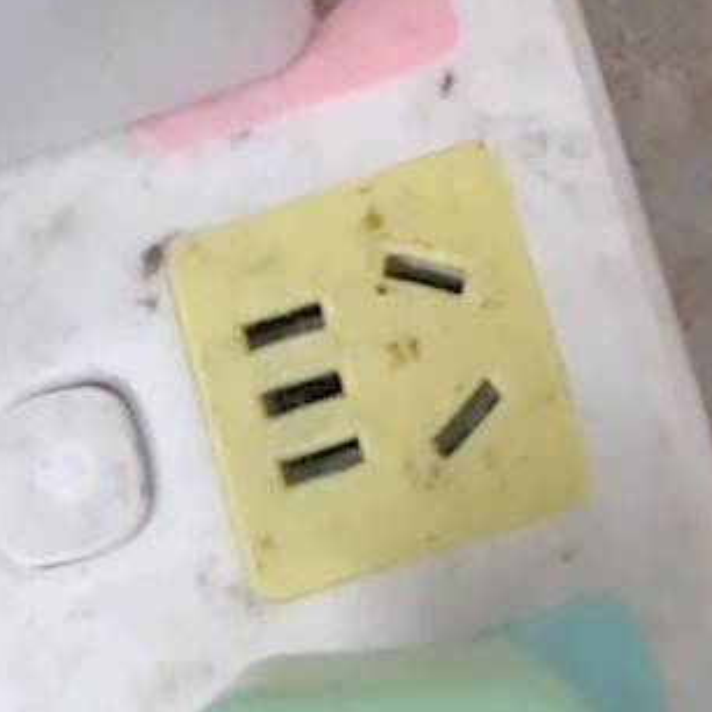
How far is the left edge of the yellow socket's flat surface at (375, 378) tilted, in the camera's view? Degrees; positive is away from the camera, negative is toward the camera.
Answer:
6
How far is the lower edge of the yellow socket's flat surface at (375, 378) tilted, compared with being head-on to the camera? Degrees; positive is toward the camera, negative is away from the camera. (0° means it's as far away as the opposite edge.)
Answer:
3
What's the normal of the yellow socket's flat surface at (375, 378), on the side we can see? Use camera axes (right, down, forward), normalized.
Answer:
x=-0.11, y=-0.07, z=-0.99
